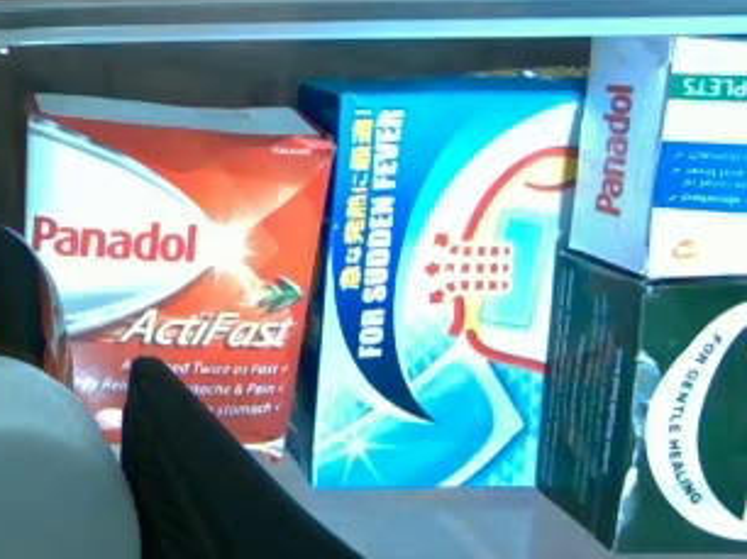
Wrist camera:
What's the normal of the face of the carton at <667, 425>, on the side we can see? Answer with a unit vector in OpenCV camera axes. x=0.41, y=0.33, z=-0.85
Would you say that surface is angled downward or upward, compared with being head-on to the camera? downward
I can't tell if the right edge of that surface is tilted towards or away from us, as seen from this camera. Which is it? away from us
